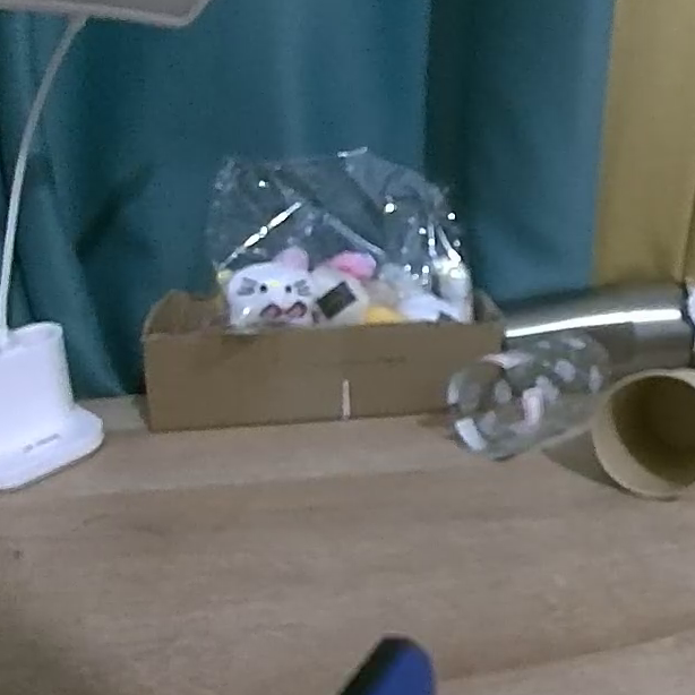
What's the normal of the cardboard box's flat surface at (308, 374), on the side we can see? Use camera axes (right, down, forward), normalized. [0.06, 0.36, -0.93]
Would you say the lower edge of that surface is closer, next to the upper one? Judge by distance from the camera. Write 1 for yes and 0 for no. 0
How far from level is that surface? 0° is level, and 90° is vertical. 85°
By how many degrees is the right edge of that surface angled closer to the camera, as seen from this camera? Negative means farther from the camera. -1
